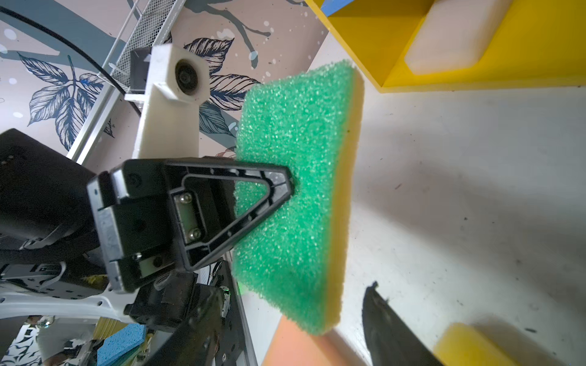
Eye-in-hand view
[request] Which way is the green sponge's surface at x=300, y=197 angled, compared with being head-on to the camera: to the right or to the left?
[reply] Left
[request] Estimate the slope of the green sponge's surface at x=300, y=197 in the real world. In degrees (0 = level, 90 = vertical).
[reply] 30°
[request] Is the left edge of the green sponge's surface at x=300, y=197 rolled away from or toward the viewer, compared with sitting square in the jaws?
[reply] Away
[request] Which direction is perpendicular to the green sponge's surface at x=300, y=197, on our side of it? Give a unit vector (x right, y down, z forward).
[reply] [-0.57, -0.03, -0.82]
